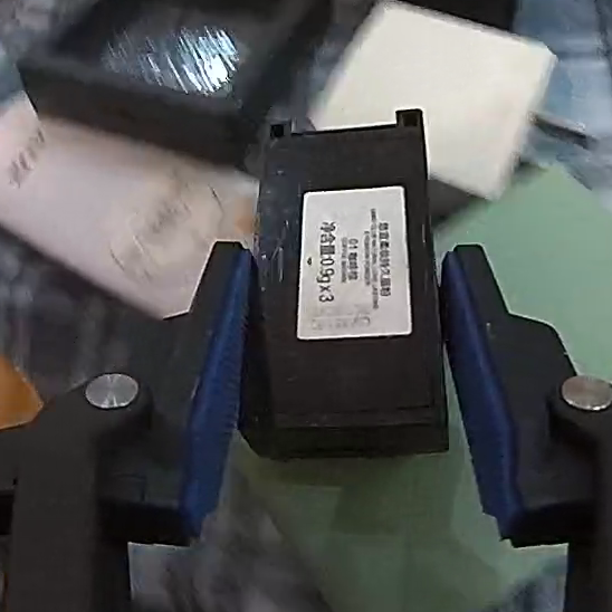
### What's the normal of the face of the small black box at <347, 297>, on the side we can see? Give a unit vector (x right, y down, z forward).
x=-0.11, y=-0.42, z=-0.90

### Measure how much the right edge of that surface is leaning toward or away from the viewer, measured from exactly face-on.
Toward by 4 deg

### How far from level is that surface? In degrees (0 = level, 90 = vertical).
6 deg

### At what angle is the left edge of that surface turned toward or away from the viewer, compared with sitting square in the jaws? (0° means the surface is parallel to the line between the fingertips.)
Away by 4 deg

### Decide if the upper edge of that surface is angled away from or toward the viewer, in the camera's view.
Away

